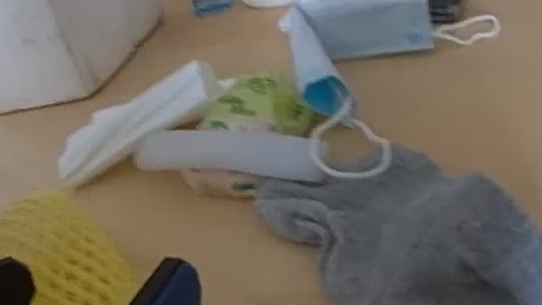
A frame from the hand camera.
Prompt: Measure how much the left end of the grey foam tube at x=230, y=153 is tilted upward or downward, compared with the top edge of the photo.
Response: Up by 4°.

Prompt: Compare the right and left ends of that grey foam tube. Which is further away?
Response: Left.

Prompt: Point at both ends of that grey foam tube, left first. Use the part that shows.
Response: x=134, y=146 and x=326, y=159

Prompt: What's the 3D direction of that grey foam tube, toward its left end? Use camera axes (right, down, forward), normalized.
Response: (-0.88, -0.05, 0.47)

